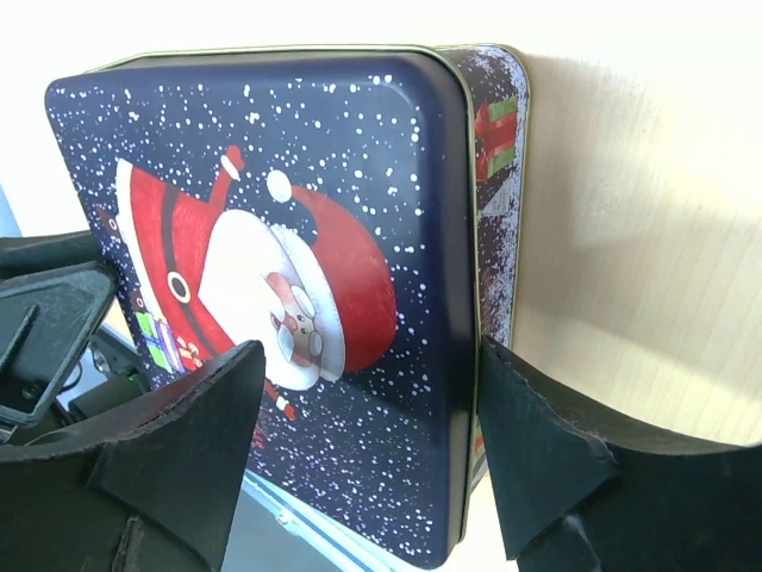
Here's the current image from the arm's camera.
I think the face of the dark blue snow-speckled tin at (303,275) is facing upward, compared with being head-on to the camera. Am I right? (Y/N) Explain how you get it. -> Normal (right, down, forward): (-0.53, 0.40, -0.75)
Result: N
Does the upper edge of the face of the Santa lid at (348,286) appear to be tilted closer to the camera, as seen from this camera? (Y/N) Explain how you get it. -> Normal (right, down, forward): (-0.54, 0.38, -0.75)
Result: Y
